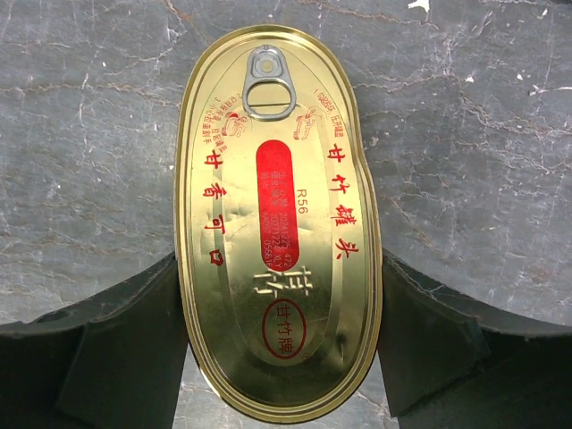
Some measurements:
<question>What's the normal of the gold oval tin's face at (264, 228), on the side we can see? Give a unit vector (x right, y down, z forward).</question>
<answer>x=0.01, y=-0.26, z=-0.97</answer>
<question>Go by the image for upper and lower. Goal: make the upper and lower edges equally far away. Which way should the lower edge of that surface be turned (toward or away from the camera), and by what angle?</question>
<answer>Turn it 13 deg away from the camera</answer>
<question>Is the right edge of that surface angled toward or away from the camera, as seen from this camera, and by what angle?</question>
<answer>3 deg toward the camera</answer>
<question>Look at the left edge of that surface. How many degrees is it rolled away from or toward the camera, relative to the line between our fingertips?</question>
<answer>0 deg</answer>
